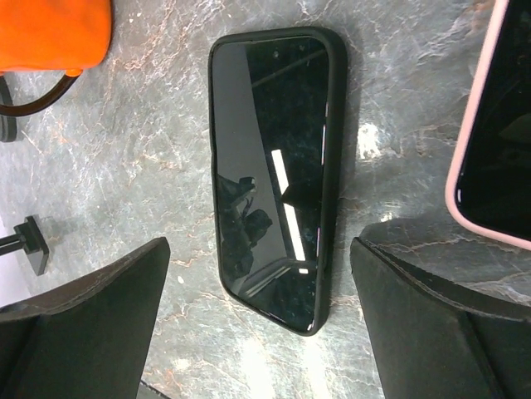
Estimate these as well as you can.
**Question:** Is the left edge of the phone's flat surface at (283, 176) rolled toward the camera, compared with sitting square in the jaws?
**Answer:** Nope.

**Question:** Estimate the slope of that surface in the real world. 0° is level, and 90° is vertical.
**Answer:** 0°.

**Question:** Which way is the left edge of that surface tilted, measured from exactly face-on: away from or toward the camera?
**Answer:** Away.

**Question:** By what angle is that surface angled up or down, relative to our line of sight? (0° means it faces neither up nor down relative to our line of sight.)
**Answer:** Down by 16°.

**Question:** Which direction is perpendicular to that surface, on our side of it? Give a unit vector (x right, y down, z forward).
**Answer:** (-0.63, 0.27, -0.73)

